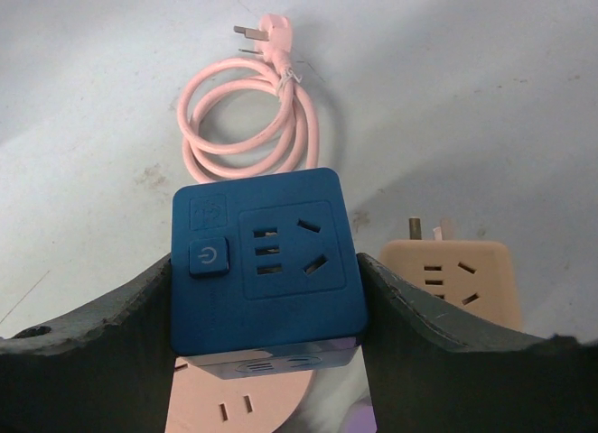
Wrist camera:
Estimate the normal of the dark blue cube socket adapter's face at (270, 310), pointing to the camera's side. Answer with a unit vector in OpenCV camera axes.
(-0.03, -0.46, -0.89)
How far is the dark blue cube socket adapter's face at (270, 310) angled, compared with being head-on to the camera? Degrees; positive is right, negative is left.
-6
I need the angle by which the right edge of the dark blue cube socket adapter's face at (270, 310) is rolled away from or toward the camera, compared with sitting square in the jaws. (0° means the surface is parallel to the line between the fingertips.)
5 deg toward
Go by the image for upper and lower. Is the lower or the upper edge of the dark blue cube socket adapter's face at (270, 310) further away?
upper
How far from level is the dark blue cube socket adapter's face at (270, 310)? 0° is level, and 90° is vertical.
6 deg
